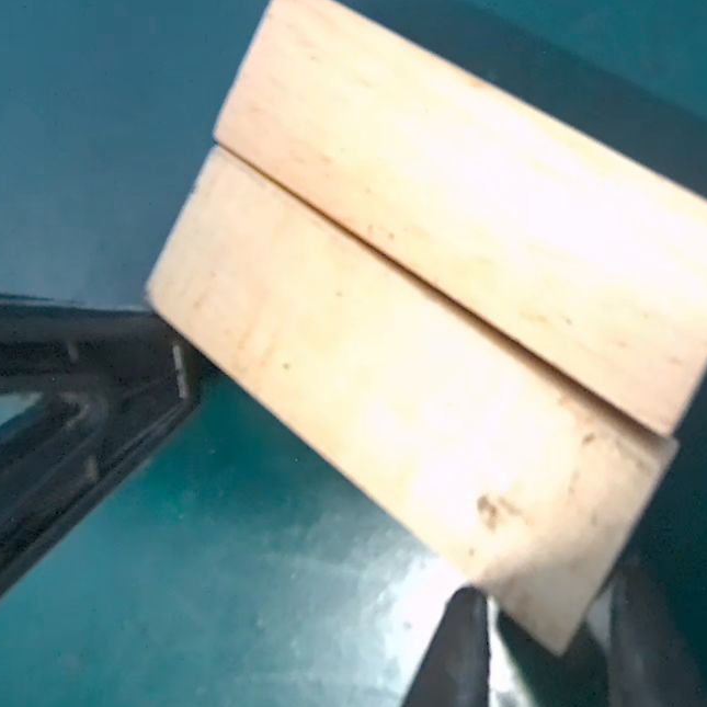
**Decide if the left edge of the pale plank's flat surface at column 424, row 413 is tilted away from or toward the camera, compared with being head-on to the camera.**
away from the camera

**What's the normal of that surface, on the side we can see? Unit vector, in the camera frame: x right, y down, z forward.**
(-0.52, 0.05, -0.86)

